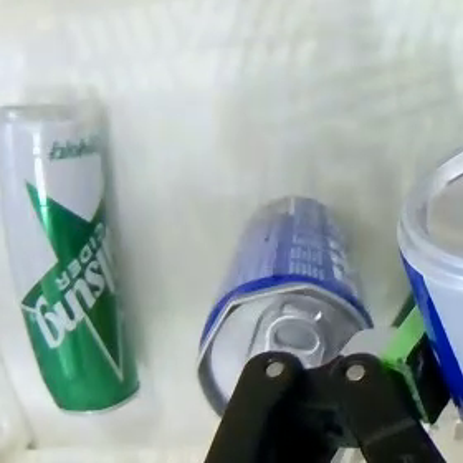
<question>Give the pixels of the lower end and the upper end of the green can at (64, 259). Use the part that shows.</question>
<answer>(93, 411) and (55, 104)</answer>
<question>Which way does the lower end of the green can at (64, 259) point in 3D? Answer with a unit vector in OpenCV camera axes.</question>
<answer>[0.05, 0.98, 0.19]</answer>
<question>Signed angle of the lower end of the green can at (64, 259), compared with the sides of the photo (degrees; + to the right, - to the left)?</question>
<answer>7</answer>
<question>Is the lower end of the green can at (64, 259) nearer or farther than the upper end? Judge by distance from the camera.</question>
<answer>Farther.</answer>
